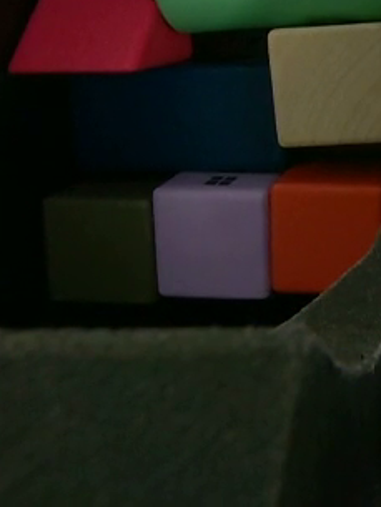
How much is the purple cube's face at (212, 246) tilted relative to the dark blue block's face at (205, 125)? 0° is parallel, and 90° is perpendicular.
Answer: 1°
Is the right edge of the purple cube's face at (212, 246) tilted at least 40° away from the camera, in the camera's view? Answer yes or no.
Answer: no
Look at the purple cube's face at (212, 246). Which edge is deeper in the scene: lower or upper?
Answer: lower
